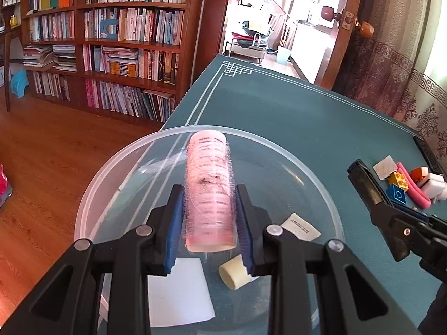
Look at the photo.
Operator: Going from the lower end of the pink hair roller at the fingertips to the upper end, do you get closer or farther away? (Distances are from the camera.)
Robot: farther away
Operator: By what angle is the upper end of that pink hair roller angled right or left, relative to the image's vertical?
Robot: 2° left
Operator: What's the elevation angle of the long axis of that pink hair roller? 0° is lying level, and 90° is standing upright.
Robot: 15°
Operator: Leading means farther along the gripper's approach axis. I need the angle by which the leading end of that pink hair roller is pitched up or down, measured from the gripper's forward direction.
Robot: 41° up
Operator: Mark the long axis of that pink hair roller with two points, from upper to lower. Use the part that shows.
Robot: (206, 129) and (212, 252)
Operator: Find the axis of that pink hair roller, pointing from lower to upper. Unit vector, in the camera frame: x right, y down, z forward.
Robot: [-0.07, -0.90, 0.42]
